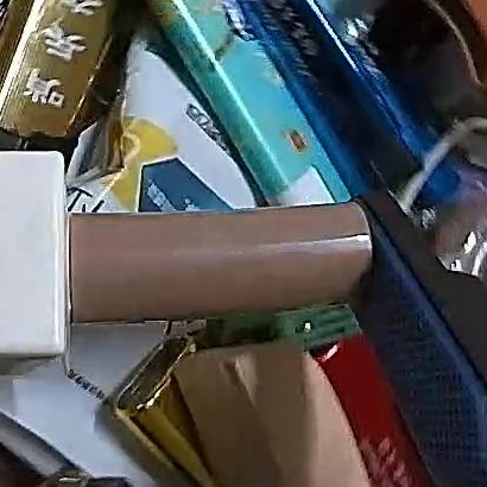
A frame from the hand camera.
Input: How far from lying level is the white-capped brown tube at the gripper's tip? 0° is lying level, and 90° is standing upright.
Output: 11 deg
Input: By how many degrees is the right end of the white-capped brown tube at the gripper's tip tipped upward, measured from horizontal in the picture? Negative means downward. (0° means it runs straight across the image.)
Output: 3
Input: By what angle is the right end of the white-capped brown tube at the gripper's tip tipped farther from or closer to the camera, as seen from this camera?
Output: 13 deg farther
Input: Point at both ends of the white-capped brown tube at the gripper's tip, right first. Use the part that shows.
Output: x=370, y=252 and x=69, y=269
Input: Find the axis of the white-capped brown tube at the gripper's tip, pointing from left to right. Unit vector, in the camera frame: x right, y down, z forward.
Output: x=0.97, y=-0.04, z=0.24
